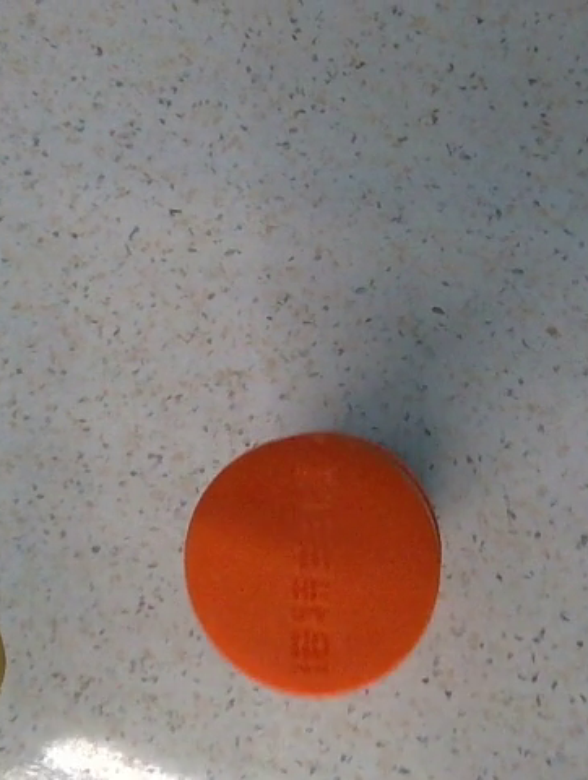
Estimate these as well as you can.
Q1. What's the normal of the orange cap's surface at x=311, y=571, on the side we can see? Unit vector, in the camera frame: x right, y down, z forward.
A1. [-0.20, -0.08, -0.98]

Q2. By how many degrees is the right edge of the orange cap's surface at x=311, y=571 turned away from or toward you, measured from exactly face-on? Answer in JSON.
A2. {"direction": "toward", "degrees": 11}

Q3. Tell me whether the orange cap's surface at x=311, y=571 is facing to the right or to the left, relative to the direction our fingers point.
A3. Left.

